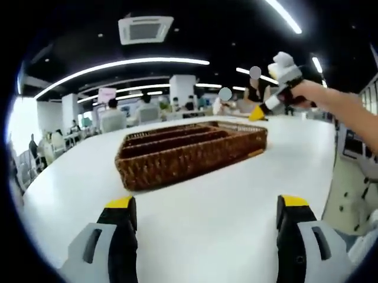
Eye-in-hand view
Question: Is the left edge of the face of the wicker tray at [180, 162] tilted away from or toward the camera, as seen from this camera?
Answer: toward

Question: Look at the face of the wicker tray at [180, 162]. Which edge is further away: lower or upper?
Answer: lower

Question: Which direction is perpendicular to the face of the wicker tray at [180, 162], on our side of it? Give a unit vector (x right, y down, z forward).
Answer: (0.40, 0.18, -0.90)

